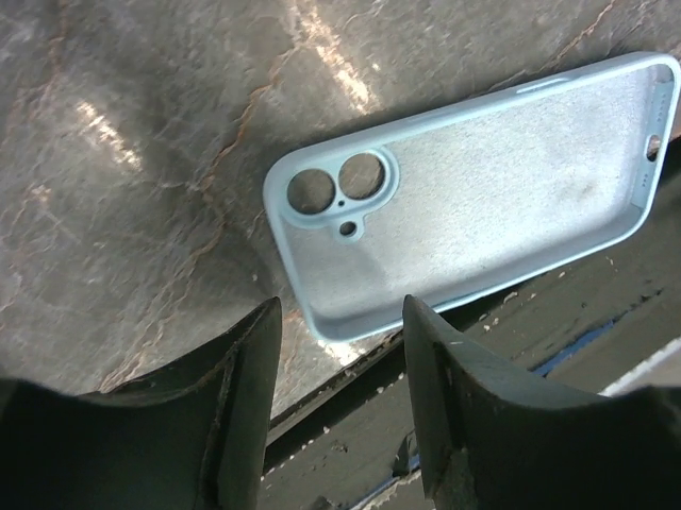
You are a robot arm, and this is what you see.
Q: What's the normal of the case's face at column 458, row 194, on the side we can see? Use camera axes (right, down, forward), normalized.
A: x=0.27, y=0.47, z=-0.84
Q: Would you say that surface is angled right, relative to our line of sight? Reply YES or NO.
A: YES
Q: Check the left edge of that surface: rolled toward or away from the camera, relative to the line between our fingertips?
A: toward the camera
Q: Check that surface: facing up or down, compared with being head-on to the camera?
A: down
